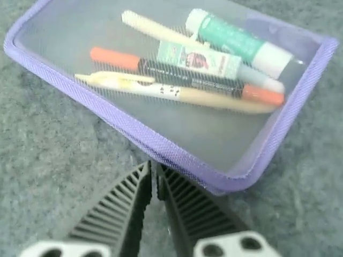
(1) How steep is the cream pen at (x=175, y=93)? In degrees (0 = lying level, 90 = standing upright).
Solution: 3°
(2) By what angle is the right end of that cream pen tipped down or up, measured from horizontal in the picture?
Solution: 10° down
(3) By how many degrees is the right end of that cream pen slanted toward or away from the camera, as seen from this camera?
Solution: 6° toward
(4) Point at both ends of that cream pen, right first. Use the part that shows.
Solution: (x=275, y=111) and (x=74, y=75)
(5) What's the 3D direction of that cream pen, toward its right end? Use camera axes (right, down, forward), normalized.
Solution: [0.98, 0.19, -0.07]
